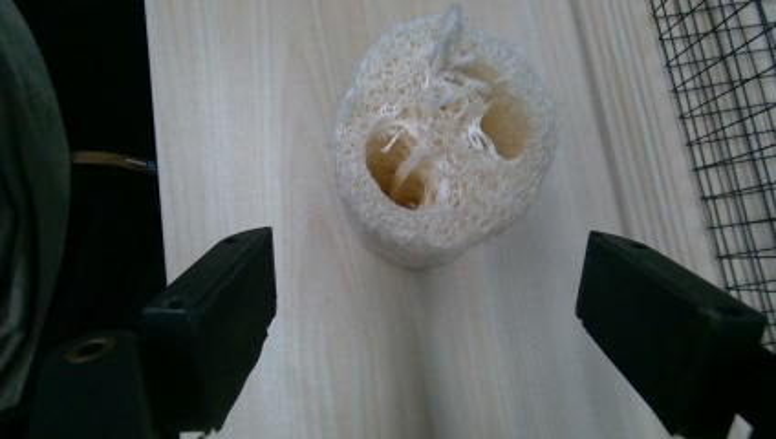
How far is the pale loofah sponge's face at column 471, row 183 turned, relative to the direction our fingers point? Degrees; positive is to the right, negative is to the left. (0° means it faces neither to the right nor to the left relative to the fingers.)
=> 3
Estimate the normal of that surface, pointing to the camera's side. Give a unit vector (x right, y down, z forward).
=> [0.06, 0.05, -1.00]
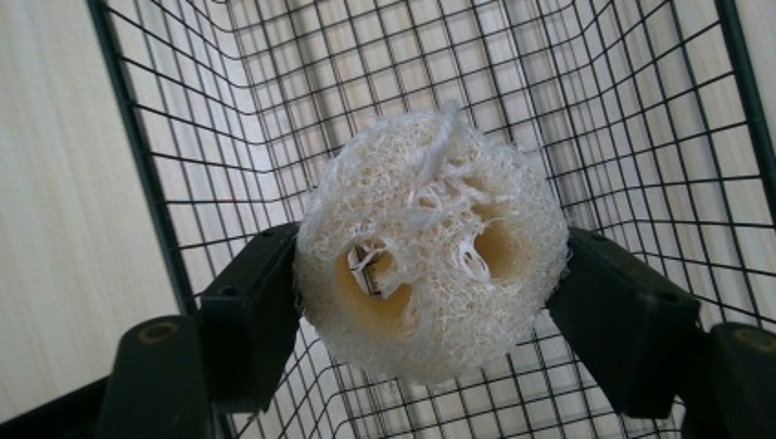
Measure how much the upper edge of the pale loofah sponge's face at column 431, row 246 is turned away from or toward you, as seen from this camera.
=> Toward by 13°
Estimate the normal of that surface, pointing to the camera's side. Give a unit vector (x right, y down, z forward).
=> [0.04, 0.16, -0.99]
